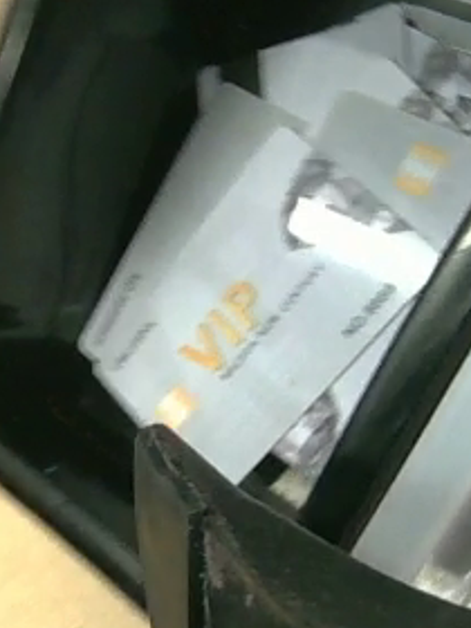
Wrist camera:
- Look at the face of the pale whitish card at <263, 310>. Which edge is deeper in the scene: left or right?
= Left
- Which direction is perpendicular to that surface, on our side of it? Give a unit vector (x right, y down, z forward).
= [-0.47, -0.04, -0.88]
